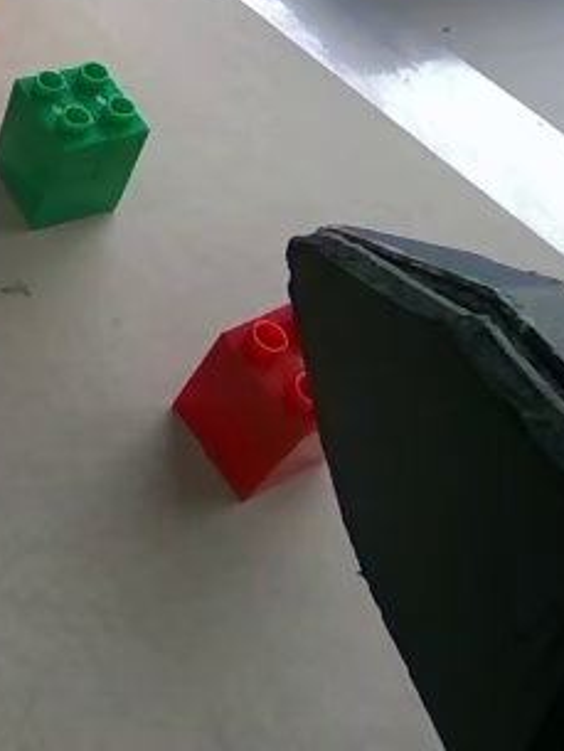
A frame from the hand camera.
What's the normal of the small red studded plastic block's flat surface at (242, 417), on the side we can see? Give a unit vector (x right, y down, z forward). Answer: [-0.63, 0.31, -0.71]
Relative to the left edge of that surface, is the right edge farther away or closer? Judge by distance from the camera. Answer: closer
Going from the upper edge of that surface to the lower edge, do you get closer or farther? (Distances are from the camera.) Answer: farther
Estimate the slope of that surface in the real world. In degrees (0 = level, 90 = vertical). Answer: 83°
